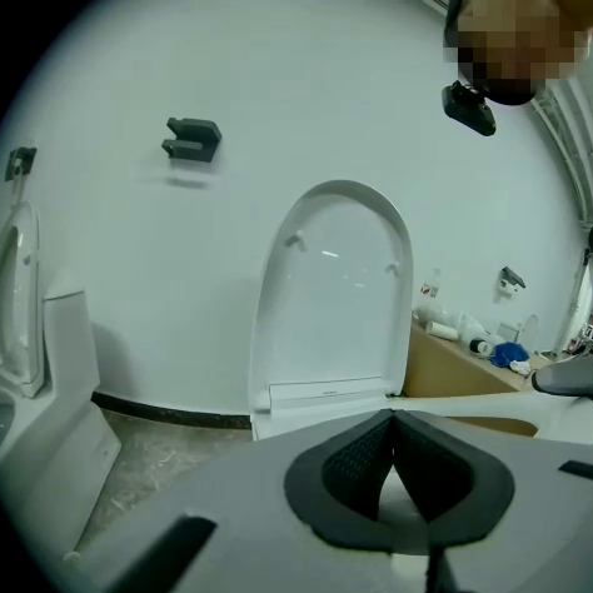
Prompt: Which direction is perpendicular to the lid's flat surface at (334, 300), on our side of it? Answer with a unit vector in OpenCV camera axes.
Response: [0.14, 0.05, -0.99]

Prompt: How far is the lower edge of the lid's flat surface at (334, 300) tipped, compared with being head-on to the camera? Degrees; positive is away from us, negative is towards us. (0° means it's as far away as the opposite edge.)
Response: 4

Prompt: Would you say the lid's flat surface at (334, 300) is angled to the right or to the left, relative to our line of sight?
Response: Right

